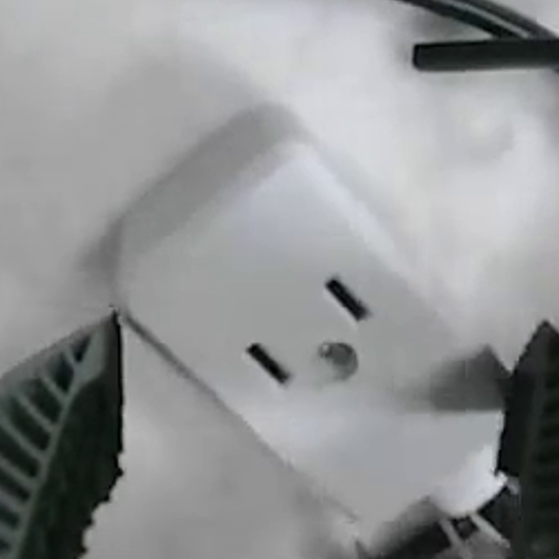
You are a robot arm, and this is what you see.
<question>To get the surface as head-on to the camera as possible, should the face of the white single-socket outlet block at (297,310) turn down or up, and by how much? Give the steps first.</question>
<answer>Normal (right, down, forward): [0.11, 0.47, -0.87]
Result: Turn it up by 30 degrees.</answer>
